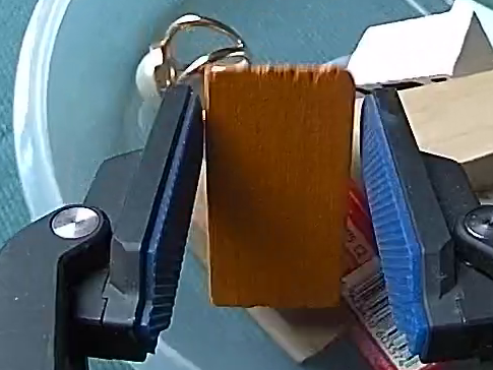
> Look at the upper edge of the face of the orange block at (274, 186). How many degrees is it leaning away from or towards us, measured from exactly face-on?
26 degrees towards
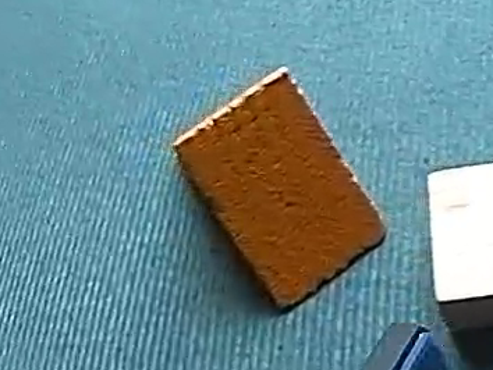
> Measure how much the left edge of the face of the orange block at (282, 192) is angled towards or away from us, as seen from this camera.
5 degrees towards
